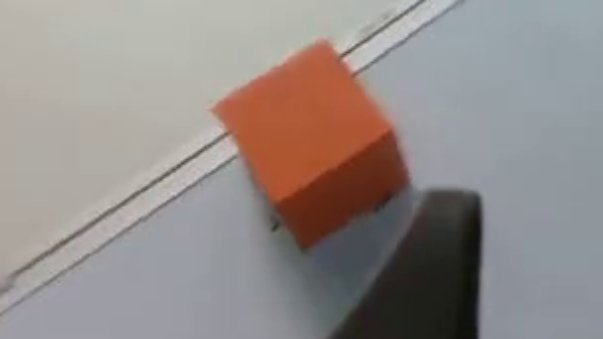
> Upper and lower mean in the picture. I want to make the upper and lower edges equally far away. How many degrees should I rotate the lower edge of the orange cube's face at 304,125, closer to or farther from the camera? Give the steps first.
Normal (right, down, forward): x=-0.17, y=-0.44, z=-0.88
Result: Turn it farther from the camera by 29°.
